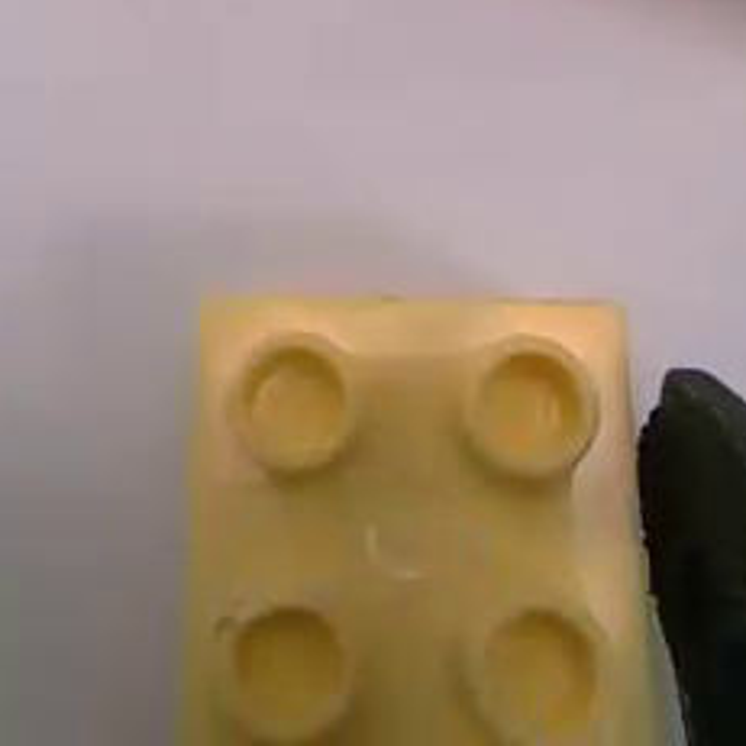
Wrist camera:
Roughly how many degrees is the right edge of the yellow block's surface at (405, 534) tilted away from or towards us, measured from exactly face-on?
3° away from us

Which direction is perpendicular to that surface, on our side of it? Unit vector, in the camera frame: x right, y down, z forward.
x=0.03, y=-0.11, z=-0.99

